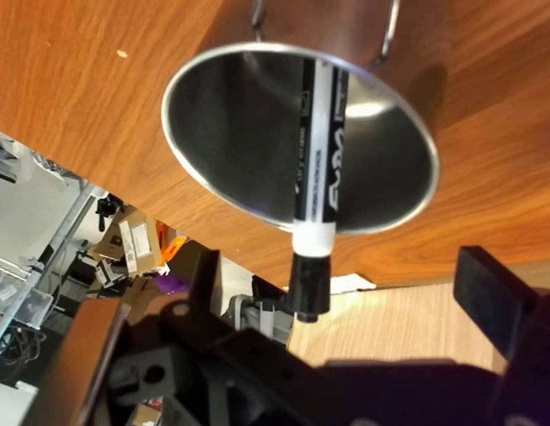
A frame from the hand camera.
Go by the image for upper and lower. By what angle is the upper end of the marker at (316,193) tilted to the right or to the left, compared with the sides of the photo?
To the right by 4°.
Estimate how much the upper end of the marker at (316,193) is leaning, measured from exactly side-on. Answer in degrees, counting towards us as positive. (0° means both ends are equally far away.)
3
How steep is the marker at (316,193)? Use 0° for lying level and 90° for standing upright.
52°.
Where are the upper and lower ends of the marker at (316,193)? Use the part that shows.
(325,60) and (308,322)
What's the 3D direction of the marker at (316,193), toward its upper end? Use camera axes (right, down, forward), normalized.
x=0.05, y=-0.99, z=-0.11
